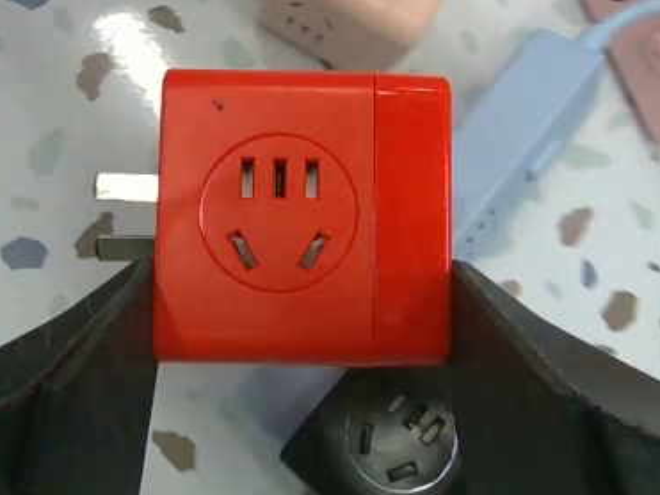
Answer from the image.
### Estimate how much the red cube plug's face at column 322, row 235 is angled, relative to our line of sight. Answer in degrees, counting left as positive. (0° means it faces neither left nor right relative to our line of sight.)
-3

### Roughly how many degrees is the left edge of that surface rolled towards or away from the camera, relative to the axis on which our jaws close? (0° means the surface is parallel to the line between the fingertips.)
Towards the camera by 2°

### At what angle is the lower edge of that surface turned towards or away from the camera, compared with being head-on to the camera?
Towards the camera by 3°

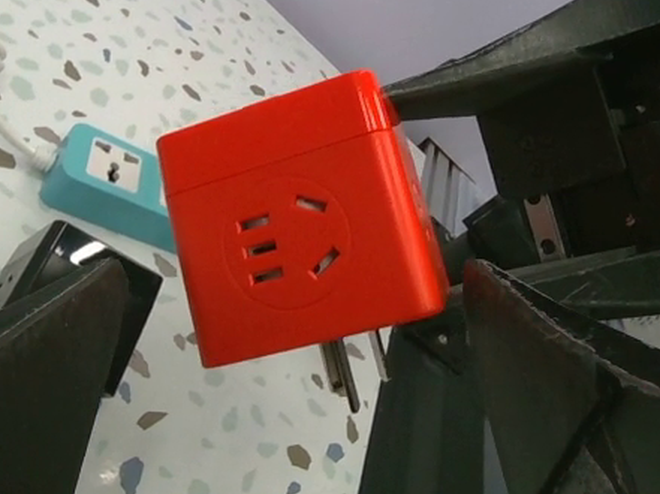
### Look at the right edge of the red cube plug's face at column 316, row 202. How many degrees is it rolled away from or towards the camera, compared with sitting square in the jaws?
Towards the camera by 13°

